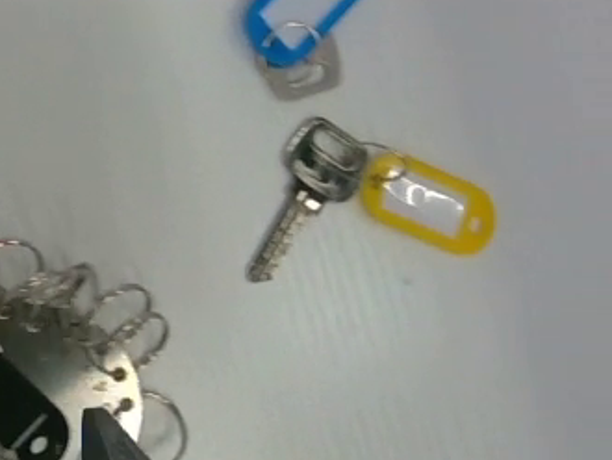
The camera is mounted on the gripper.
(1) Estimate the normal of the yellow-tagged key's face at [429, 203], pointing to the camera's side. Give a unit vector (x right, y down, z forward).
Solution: [0.54, -0.04, -0.84]
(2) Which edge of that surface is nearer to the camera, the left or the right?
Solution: left
